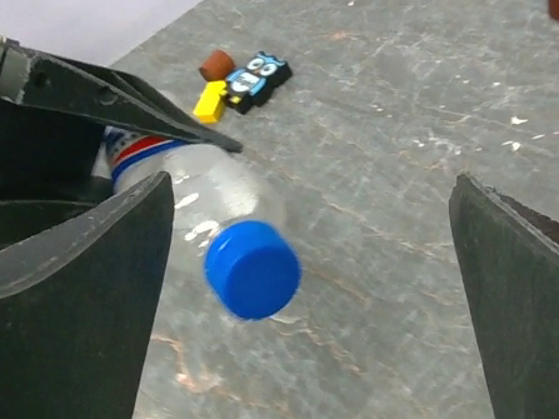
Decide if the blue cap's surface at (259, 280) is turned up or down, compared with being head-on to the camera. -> Down.
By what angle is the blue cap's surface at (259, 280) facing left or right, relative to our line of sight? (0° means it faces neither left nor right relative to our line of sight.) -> 17° right.
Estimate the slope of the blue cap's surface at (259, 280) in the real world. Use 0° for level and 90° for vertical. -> 71°.
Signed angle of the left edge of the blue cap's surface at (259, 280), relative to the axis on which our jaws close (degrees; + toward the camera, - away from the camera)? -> 21
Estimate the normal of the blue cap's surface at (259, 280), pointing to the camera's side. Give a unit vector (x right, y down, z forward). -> (0.29, 0.35, -0.89)
